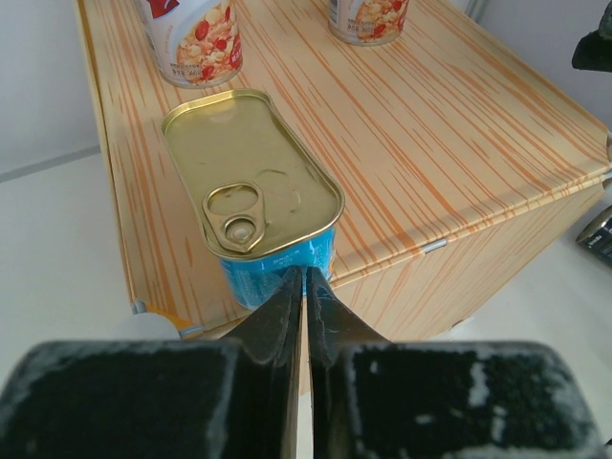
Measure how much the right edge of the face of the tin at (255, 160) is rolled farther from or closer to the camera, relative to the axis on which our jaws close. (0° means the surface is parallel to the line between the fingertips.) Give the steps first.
Normal (right, down, forward): [-0.02, -0.60, -0.80]
Line between the fingertips: [1.00, -0.01, -0.01]
Result: 0°.

